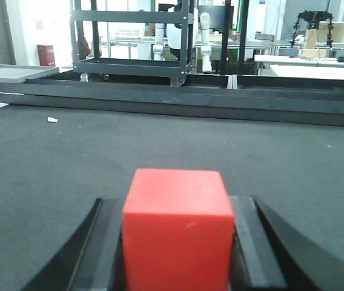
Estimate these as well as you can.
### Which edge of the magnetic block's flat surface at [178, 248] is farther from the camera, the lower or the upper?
The lower edge.

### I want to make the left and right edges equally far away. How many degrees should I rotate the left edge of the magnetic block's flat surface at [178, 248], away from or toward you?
Turn it 1° away from me.

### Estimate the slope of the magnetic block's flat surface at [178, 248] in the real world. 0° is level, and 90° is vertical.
89°.

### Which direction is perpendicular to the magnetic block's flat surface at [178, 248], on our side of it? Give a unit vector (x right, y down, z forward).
(-0.01, 0.37, -0.93)

